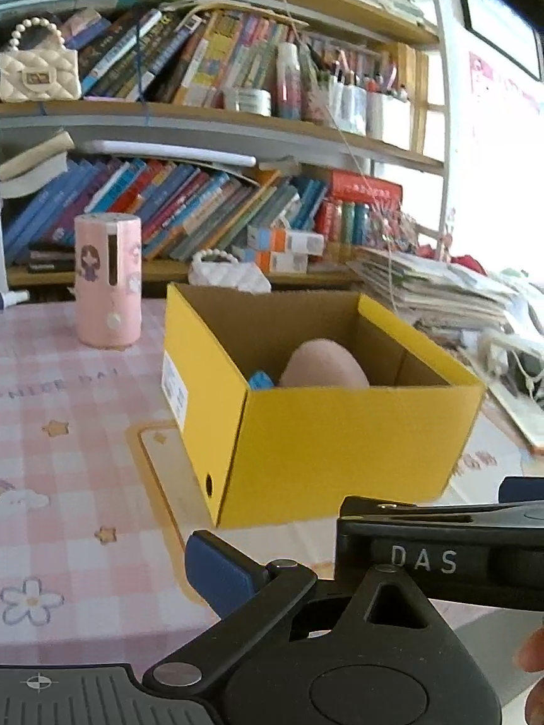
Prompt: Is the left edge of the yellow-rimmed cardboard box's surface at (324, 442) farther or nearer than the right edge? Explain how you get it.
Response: Normal (right, down, forward): [0.39, 0.45, -0.80]
Result: Nearer

